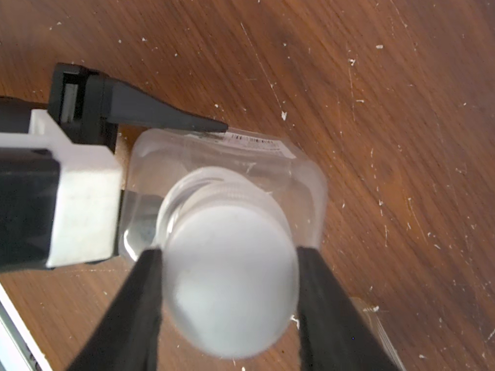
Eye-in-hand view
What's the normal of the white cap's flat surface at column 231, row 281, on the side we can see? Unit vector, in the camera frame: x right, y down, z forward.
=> [0.08, 0.19, -0.98]
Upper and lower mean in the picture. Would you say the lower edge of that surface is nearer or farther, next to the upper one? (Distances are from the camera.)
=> Farther.
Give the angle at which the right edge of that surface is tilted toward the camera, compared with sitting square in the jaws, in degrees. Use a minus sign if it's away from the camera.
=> 1
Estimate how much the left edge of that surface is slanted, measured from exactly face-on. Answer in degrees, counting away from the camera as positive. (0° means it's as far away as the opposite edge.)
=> -2
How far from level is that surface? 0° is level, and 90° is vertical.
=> 6 deg.
